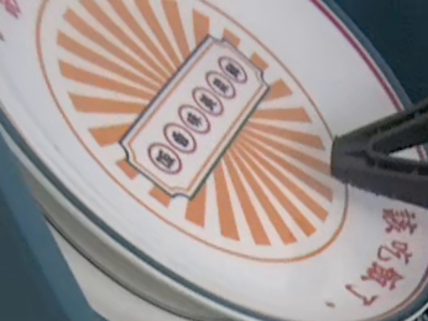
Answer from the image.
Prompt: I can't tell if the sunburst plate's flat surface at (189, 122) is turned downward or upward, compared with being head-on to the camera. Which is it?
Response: Upward

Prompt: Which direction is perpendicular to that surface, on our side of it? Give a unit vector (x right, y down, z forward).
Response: [0.46, -0.73, -0.50]

